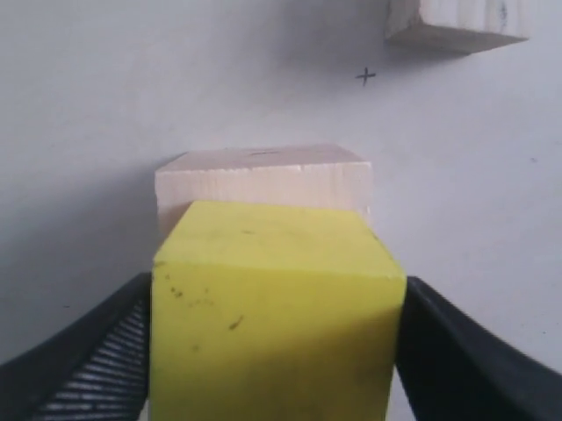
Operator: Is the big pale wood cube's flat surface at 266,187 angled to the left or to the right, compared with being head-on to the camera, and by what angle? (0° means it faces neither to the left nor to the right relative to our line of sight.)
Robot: 1 deg right
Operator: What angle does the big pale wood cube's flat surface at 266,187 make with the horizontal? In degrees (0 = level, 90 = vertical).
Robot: 3 deg
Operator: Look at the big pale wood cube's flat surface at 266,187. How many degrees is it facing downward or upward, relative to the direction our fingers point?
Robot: 12 deg up
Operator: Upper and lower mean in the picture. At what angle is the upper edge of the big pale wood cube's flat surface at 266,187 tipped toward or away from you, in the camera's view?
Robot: 8 deg toward
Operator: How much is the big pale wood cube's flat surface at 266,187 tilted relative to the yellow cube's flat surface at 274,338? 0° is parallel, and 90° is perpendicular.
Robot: 1 deg
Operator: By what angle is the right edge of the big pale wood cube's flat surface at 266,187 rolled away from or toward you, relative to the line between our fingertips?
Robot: 2 deg away
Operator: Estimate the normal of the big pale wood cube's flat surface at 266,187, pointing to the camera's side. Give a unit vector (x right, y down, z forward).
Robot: [0.04, 0.19, -0.98]
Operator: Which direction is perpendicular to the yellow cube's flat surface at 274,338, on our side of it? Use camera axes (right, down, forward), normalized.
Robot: [0.04, 0.21, -0.98]
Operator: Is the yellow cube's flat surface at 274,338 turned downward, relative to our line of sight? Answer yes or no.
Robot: Yes
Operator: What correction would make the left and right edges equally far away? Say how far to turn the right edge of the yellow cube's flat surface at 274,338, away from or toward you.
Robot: Turn it 2 deg toward me
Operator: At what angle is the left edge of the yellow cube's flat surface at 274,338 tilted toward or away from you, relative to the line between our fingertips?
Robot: 2 deg toward
